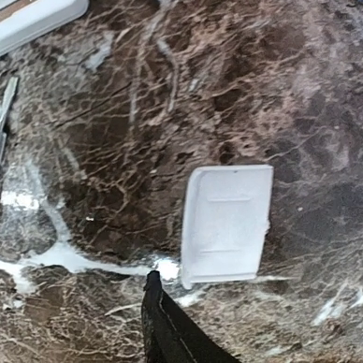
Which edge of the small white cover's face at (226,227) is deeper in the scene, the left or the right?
The right edge
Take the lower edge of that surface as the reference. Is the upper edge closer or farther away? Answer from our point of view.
Closer
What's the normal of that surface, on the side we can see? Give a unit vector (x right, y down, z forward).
[0.17, 0.31, -0.93]
